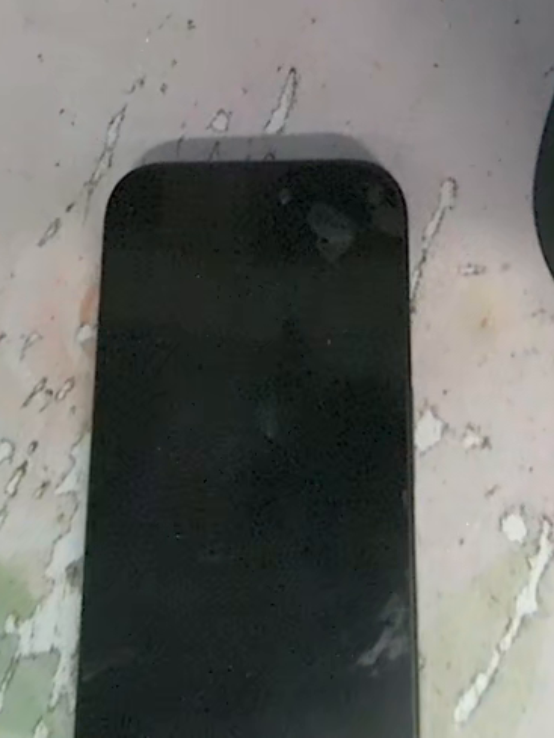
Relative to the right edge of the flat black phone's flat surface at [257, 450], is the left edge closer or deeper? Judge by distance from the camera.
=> Deeper.
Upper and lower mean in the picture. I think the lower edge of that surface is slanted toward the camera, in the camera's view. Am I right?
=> No.
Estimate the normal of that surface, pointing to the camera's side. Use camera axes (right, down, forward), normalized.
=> x=-0.15, y=0.09, z=-0.99
